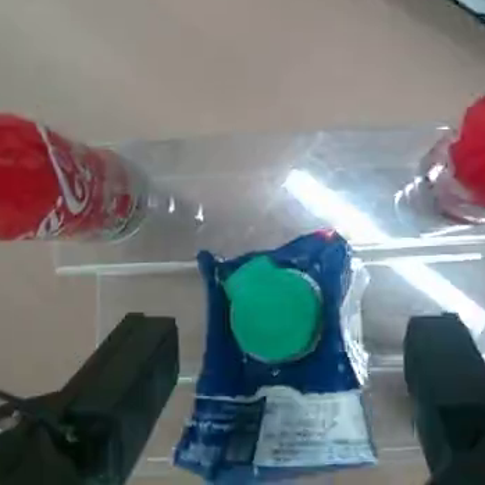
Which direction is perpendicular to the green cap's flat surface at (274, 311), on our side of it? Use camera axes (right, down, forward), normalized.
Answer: x=-0.16, y=-0.17, z=-0.97
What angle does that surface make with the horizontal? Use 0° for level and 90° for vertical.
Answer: 10 degrees
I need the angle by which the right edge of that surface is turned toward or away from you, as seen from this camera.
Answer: 6 degrees toward
